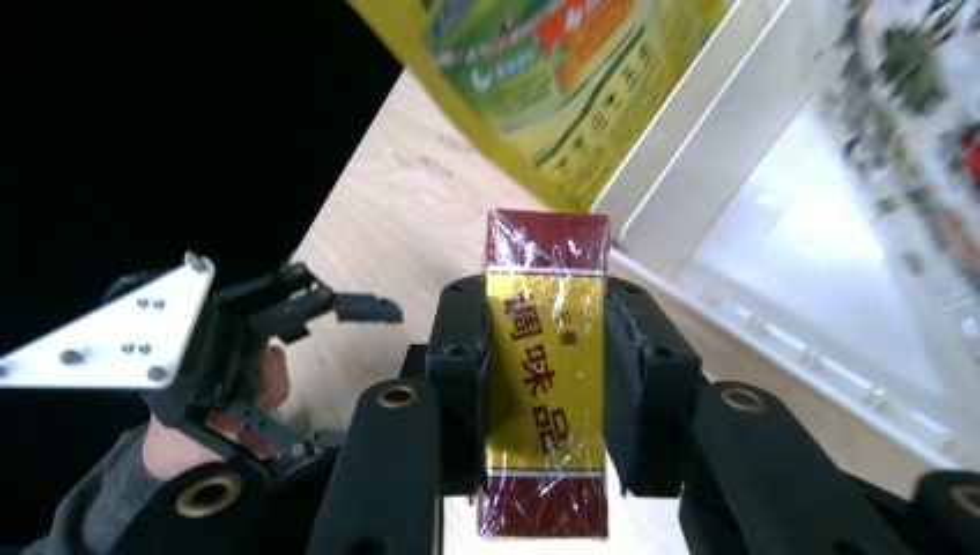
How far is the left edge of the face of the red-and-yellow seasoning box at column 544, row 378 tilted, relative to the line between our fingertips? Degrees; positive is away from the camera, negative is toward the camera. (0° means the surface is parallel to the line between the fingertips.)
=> 1
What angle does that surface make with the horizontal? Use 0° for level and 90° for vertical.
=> 40 degrees
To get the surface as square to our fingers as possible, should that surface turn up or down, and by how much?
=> turn it 24 degrees down
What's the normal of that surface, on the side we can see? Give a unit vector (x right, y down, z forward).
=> x=-0.01, y=-0.11, z=-0.99
